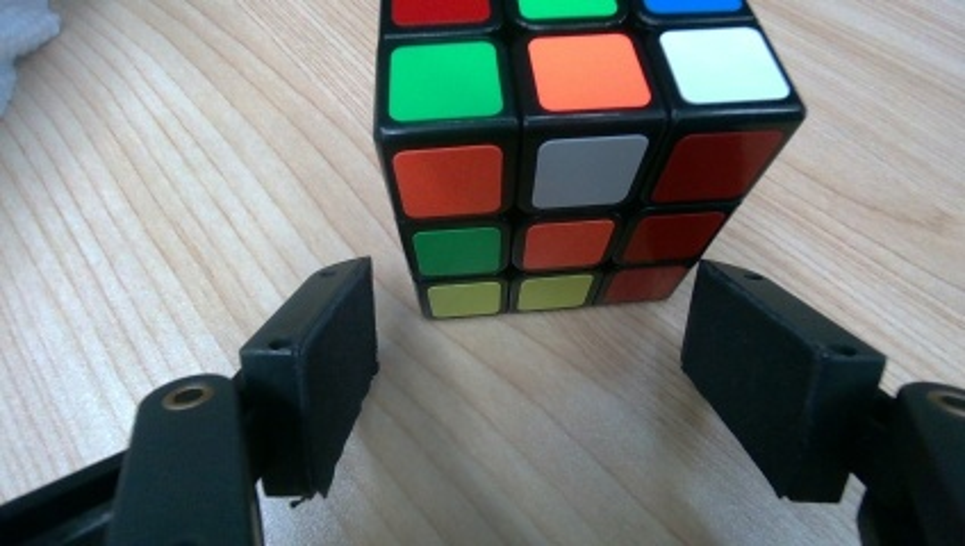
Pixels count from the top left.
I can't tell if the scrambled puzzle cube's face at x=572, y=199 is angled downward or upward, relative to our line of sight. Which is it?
down
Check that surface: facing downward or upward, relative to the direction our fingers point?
down
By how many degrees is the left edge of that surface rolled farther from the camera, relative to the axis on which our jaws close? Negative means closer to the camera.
-4
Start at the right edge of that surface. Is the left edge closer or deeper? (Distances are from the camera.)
closer
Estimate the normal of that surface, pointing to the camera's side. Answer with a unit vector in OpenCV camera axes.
[0.08, 0.87, -0.49]
